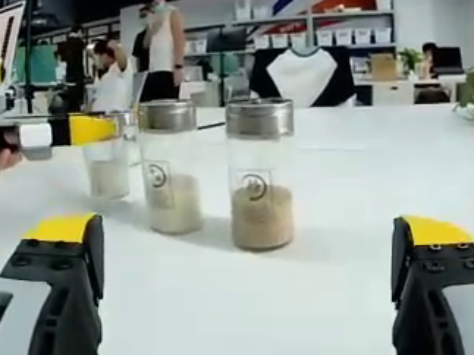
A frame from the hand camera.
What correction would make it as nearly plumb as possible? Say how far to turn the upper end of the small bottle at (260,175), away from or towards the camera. turn it 1 deg away from the camera
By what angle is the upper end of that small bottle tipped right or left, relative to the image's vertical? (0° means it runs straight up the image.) 2 deg left
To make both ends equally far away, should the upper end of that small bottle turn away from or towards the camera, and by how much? turn it 22 deg away from the camera
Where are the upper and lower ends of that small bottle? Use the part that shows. (258,99) and (262,249)
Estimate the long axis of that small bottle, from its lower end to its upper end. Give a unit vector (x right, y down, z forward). [-0.04, -0.94, -0.35]
